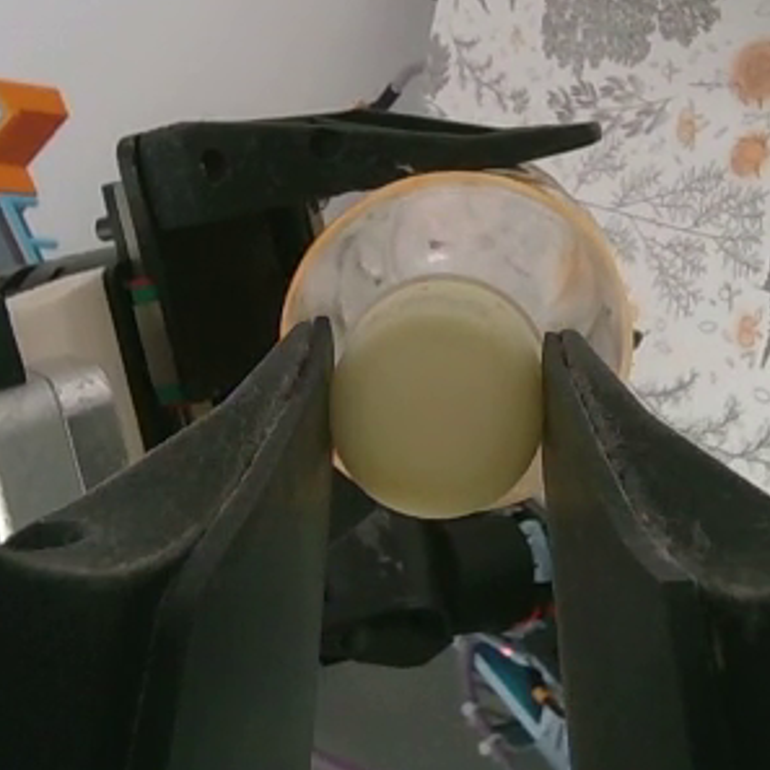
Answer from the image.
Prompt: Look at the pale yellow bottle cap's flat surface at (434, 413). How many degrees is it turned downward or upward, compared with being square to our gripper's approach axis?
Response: upward by 38°

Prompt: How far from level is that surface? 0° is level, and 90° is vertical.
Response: 62°

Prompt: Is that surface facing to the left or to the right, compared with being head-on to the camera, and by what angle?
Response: 0°

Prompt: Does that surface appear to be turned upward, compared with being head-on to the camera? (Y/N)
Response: N

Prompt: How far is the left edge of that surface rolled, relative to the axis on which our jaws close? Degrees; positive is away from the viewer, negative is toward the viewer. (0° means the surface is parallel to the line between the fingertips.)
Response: -1

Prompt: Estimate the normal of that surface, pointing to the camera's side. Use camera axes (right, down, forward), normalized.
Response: [-0.05, 0.36, -0.93]

